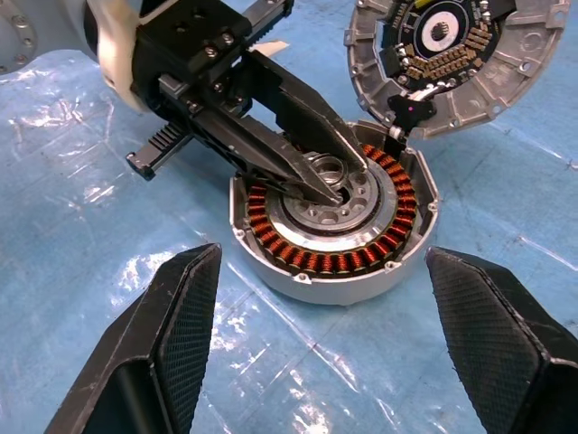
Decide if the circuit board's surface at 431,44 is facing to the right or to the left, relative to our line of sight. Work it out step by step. Normal (right, down, forward): (-0.68, 0.20, -0.71)
Result: Left
